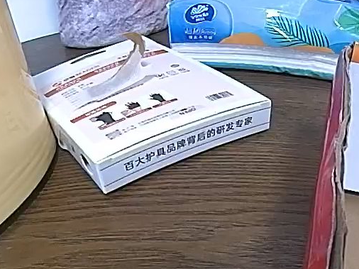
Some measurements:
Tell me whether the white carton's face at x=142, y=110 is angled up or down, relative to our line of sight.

Up.

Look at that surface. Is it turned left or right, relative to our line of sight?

Left.

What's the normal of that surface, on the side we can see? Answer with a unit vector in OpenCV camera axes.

[-0.10, -0.83, -0.55]

